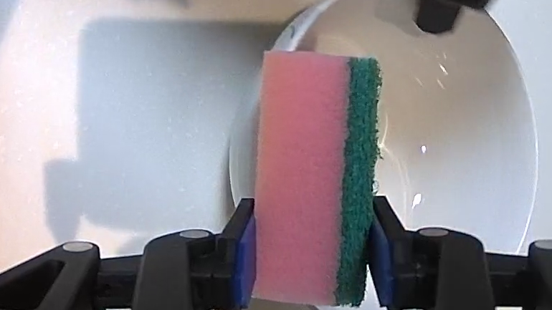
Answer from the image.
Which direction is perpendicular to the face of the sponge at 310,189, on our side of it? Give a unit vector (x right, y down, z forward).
[-0.17, 0.05, -0.98]

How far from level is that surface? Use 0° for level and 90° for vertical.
38 degrees.

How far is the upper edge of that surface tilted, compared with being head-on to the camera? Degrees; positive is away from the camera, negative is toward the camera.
-6

